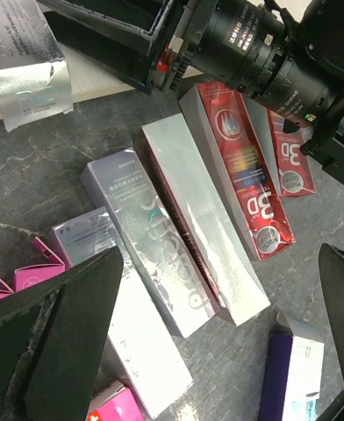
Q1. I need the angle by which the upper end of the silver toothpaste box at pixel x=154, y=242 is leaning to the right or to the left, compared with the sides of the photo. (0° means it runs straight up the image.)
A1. left by 29°

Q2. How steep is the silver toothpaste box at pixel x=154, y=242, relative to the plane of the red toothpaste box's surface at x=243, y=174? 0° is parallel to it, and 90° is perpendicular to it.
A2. 2°

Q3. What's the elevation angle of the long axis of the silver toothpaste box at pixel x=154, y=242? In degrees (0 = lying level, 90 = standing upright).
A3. 0°

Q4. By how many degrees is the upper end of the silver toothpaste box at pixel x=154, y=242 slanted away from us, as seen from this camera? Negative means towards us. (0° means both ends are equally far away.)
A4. -3

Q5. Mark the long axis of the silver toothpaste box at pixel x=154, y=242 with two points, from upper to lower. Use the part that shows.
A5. x=105, y=155 and x=202, y=327

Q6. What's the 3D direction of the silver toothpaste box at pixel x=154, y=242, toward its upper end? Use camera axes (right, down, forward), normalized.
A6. [-0.48, -0.88, 0.00]

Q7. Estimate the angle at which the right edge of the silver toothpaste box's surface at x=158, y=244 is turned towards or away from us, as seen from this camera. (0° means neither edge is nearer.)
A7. away by 22°

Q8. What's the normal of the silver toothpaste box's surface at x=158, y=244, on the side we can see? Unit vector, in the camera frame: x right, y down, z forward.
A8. [0.40, -0.21, -0.89]

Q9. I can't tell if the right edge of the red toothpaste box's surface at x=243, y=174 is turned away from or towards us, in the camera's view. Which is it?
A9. away

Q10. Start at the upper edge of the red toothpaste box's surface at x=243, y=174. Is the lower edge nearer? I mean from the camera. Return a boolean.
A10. true

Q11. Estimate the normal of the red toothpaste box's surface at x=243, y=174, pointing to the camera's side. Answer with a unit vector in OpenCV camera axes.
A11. [0.39, -0.18, -0.90]

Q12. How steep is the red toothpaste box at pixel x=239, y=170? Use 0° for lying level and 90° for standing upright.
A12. 0°

